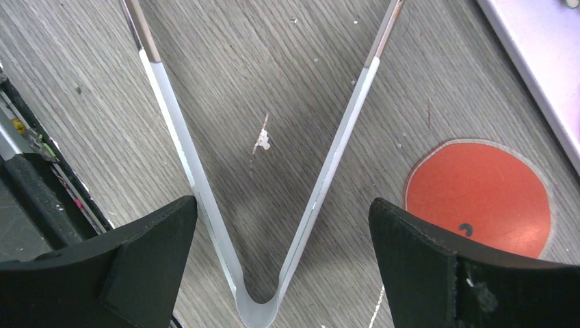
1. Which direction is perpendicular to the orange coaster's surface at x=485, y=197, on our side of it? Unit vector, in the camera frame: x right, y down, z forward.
[0.01, 0.03, -1.00]
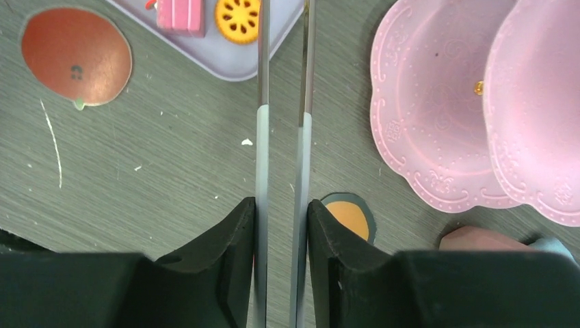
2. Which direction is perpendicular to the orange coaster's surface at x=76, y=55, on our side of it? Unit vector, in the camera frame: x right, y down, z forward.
[0.14, 0.20, -0.97]
